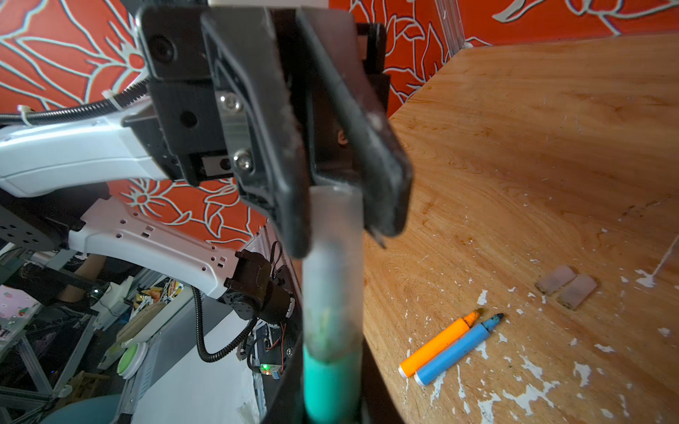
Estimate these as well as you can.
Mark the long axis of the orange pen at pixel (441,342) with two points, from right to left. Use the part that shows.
(482,309) and (400,373)

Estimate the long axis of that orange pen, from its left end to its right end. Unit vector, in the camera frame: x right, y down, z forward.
(0.78, -0.62, -0.05)

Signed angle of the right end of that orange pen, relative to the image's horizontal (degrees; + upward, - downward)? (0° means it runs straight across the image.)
38

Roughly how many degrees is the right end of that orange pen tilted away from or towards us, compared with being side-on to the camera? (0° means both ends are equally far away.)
towards us by 2 deg

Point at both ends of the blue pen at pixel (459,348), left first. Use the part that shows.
(416,382) and (503,314)

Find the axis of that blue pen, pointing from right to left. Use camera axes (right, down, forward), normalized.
(-0.78, 0.63, 0.05)

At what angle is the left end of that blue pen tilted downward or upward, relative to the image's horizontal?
downward by 38 deg

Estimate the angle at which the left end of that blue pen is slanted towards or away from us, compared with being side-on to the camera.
0 deg

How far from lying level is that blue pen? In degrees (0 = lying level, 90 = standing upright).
1 deg

